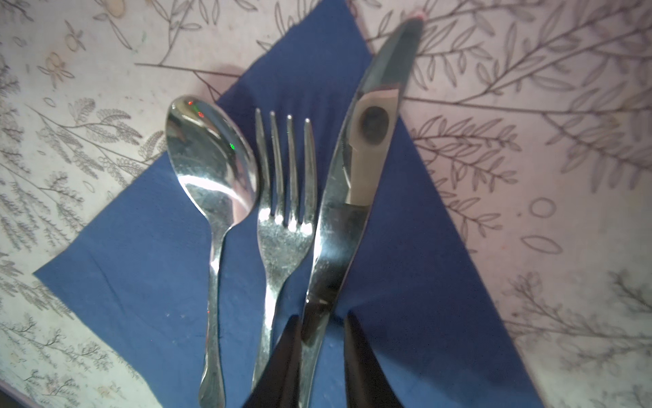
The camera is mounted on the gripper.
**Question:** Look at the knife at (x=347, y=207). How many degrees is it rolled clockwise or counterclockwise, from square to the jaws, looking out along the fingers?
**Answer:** 14 deg clockwise

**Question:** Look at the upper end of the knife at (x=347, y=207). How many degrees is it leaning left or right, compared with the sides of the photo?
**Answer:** 16 deg right

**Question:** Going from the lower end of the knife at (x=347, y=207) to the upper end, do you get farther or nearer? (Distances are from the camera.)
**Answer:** nearer

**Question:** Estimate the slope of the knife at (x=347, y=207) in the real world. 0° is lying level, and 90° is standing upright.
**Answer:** 0 deg

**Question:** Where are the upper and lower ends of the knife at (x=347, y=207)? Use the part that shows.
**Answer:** (x=401, y=11) and (x=291, y=404)

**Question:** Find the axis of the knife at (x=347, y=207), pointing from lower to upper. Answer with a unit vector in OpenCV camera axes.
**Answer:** (0.24, -0.91, -0.34)

